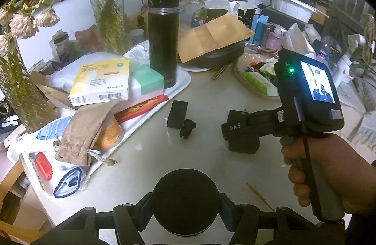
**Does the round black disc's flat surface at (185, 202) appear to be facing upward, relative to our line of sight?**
Yes.

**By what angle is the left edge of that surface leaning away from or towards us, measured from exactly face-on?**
4 degrees away.

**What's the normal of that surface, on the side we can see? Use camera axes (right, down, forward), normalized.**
[-0.05, -0.67, -0.74]

